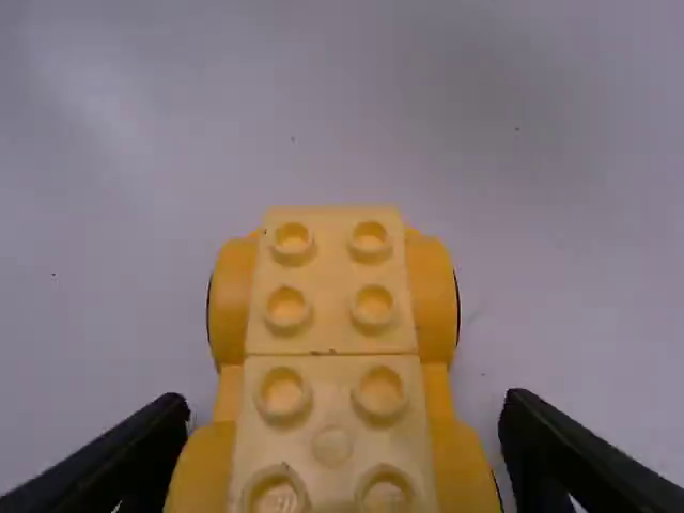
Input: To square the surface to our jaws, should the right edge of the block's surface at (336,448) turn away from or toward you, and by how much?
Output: 0 degrees.
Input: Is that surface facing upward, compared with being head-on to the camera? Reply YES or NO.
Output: YES
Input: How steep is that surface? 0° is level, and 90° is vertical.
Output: 8 degrees.
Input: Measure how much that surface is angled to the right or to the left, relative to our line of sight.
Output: 1 degree left.
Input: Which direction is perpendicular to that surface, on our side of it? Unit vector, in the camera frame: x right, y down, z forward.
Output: (-0.01, -0.71, -0.70)
